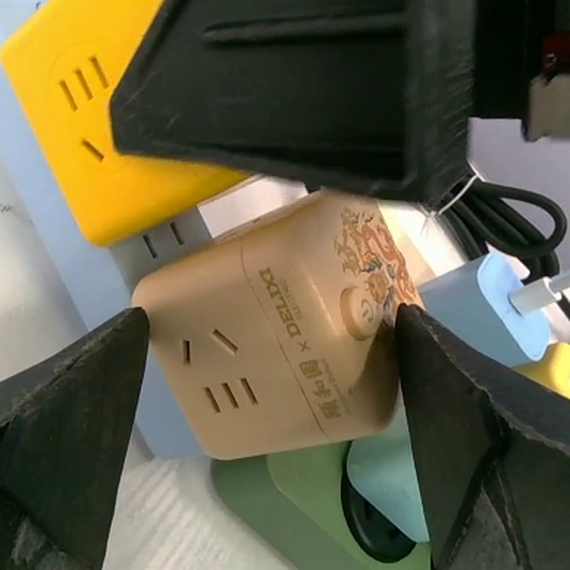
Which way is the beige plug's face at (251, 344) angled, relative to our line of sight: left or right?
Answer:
Left
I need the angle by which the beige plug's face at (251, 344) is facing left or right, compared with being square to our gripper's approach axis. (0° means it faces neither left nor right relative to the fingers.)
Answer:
Left by 28 deg
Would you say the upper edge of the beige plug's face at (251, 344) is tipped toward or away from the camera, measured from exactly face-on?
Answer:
Toward the camera
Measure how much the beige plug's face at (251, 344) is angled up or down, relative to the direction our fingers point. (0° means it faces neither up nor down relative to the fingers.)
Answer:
Up by 31 deg
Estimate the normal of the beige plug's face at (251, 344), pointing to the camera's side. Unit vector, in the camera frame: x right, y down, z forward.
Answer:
(-0.43, 0.35, -0.83)
